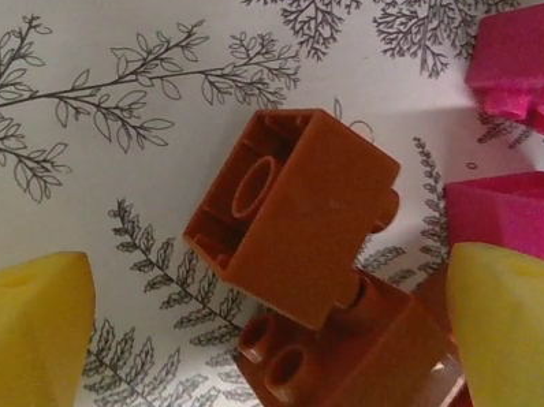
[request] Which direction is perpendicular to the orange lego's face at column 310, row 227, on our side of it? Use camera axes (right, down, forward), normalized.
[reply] x=0.34, y=0.15, z=-0.93
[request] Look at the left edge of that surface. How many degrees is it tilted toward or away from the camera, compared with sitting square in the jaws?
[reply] toward by 20 degrees
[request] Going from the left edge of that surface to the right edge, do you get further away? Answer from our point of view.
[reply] yes
